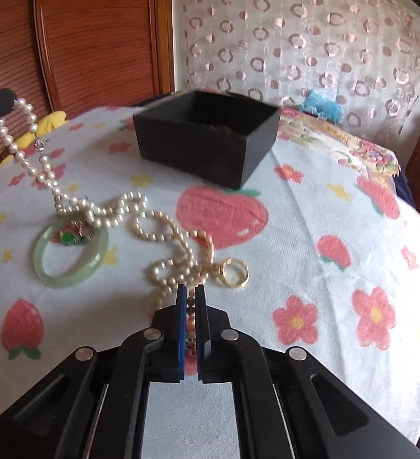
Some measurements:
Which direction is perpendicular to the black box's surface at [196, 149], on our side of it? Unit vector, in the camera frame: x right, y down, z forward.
[-0.49, 0.66, -0.57]
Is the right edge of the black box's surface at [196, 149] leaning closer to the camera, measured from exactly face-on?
yes
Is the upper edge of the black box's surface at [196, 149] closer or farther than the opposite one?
closer
